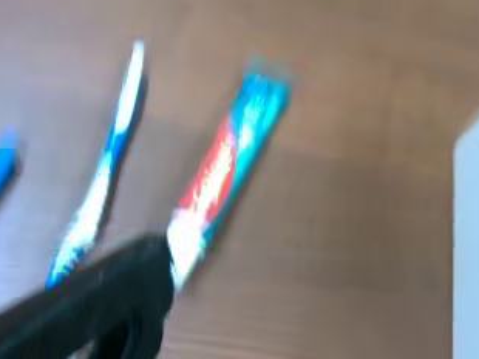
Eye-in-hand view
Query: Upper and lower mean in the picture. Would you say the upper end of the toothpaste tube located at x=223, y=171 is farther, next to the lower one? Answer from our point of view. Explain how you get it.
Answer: Ends: upper x=277, y=72; lower x=163, y=285
Axis, lower to upper (right, down, forward): (0.37, -0.80, 0.47)
Result: Yes.
